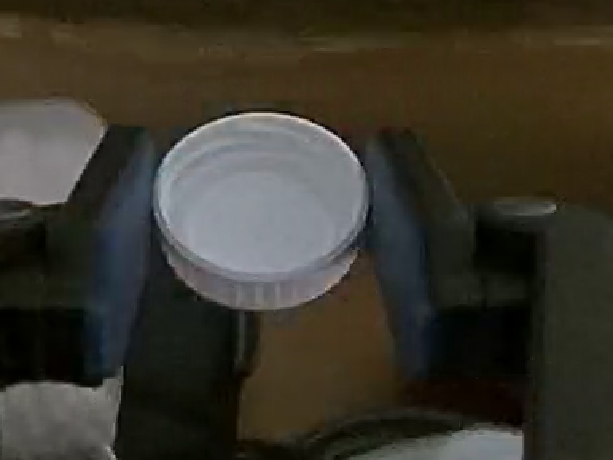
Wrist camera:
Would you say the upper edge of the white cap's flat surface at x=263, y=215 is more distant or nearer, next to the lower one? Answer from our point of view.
More distant.
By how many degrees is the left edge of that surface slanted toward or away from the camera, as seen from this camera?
Toward by 3°.
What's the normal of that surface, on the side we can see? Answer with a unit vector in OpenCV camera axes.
(0.08, -0.38, -0.92)
